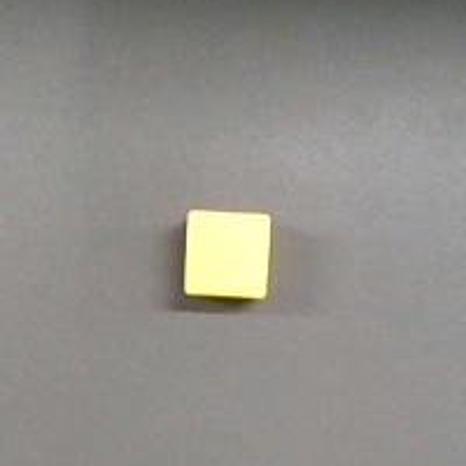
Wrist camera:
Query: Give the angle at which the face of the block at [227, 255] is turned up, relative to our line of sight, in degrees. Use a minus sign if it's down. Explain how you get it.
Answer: Normal (right, down, forward): (0.08, -0.06, -0.99)
Result: 2
